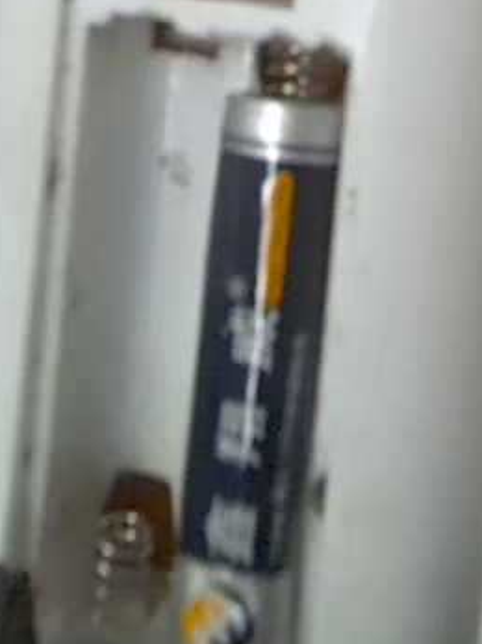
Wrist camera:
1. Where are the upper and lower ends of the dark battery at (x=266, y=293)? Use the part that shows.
(x=299, y=41) and (x=230, y=570)
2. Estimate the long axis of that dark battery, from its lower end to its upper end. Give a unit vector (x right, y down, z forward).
x=0.14, y=-0.96, z=-0.26
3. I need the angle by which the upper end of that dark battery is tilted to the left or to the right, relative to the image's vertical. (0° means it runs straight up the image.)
to the right by 7°
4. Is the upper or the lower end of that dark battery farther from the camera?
the lower end
